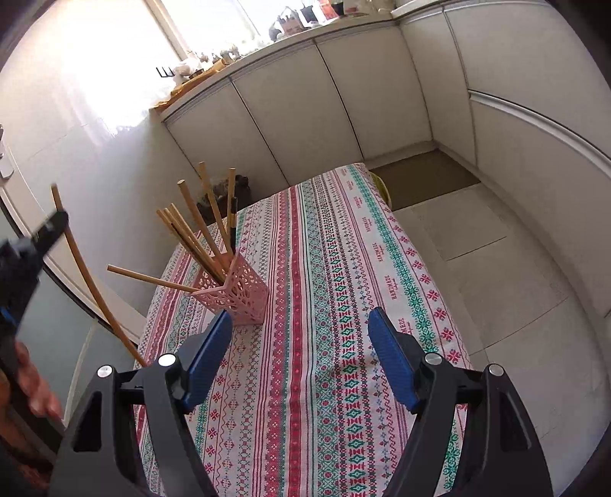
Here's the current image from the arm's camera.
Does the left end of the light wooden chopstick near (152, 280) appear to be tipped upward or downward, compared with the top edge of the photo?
Upward.
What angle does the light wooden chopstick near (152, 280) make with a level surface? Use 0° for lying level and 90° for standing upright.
62 degrees.
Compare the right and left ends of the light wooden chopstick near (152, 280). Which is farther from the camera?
The right end.
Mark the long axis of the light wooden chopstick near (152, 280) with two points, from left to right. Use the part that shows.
(107, 267) and (199, 291)
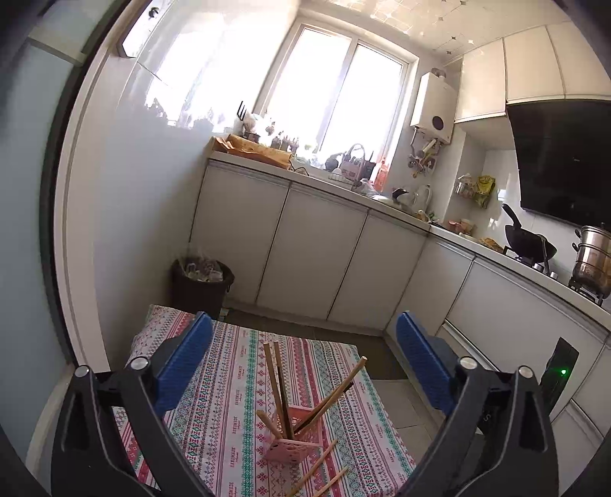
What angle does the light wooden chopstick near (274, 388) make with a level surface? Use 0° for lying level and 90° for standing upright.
54 degrees.
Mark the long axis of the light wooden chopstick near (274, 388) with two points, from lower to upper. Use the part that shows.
(285, 433) and (266, 341)
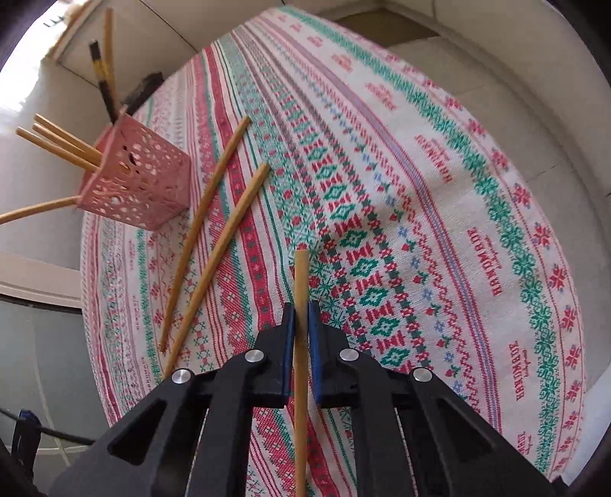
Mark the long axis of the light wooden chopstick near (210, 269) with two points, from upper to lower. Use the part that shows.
(267, 163) and (165, 380)
